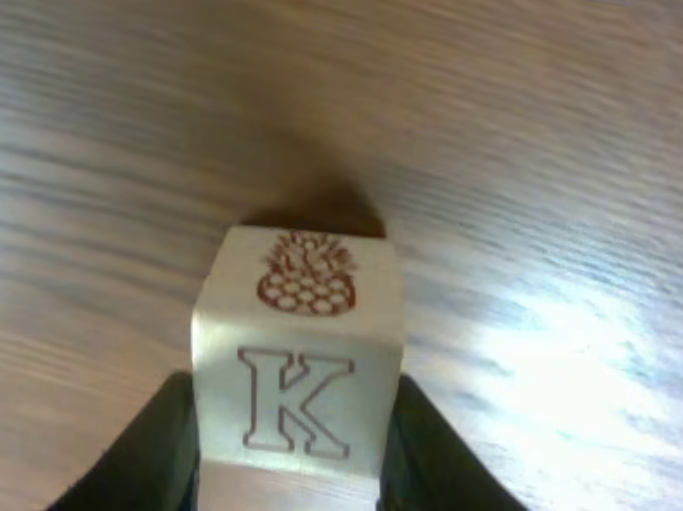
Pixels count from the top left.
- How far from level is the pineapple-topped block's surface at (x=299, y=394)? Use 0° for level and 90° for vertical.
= 4°
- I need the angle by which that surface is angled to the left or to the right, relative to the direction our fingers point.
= left by 6°
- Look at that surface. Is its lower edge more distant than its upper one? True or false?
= true
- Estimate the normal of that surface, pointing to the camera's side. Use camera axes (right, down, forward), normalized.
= (-0.03, 0.46, -0.89)
